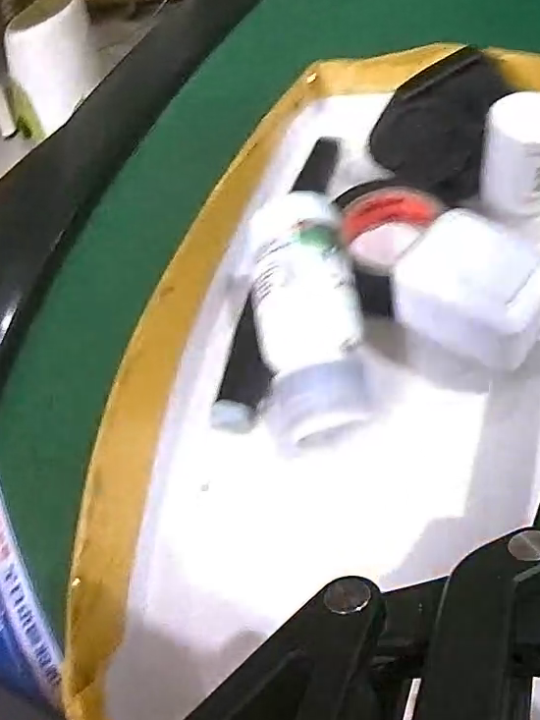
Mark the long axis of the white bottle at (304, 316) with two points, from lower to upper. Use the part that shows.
(327, 438) and (292, 192)

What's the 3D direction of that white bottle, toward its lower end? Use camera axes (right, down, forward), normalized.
x=0.13, y=0.95, z=-0.30

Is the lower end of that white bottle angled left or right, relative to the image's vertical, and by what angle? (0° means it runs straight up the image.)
8 deg right

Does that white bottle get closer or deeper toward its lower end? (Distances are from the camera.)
Closer

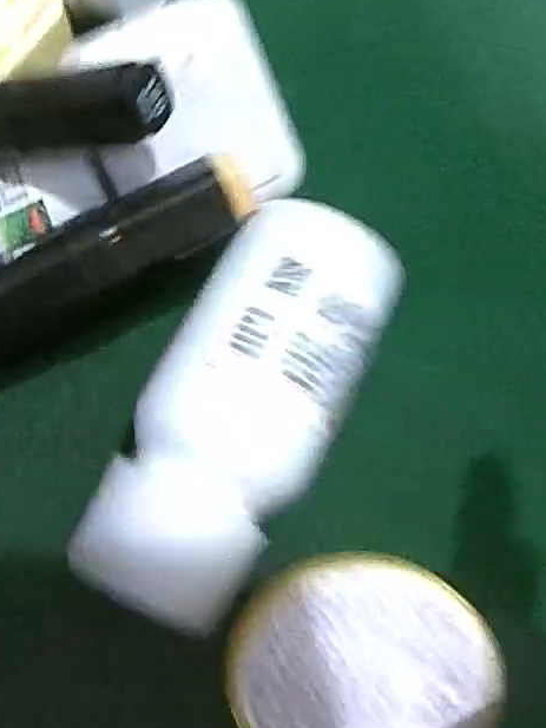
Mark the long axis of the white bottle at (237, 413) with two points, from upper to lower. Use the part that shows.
(341, 213) and (130, 607)

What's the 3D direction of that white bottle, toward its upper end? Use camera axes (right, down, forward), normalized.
x=0.45, y=-0.87, z=0.23

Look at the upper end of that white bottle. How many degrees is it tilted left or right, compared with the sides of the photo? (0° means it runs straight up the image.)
28 deg right

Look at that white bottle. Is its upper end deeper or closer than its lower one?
Deeper

